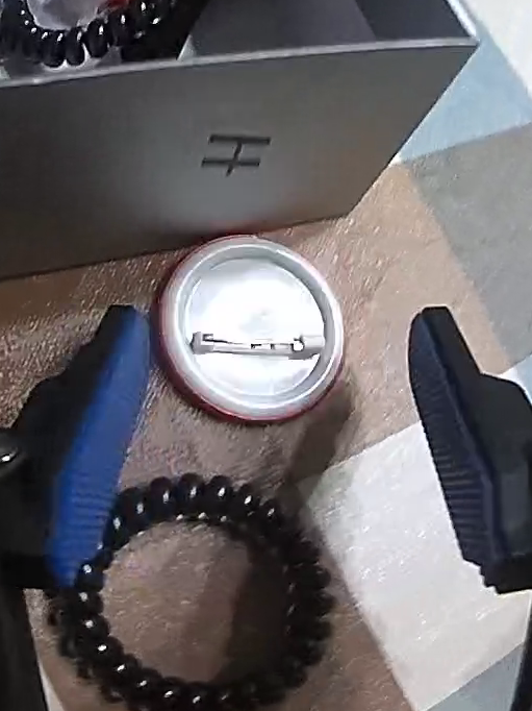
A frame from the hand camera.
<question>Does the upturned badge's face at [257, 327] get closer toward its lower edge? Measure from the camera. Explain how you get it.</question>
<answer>Normal (right, down, forward): [0.20, -0.22, -0.96]
Result: yep</answer>
